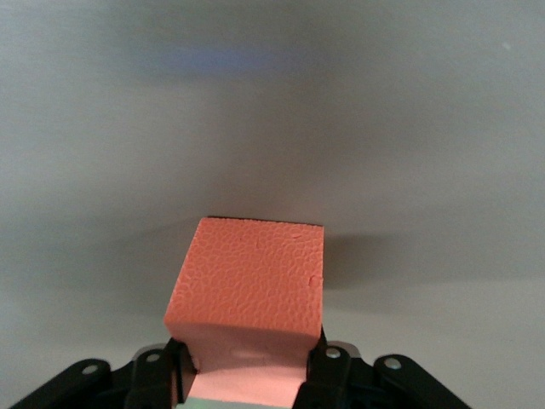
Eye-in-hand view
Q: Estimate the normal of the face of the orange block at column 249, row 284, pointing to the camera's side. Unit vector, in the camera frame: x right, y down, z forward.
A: (0.02, -0.76, -0.65)
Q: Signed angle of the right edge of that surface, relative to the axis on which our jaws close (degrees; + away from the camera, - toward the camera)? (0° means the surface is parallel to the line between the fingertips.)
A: 2
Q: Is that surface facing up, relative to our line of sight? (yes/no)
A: yes
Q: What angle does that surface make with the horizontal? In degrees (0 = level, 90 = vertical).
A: 85°
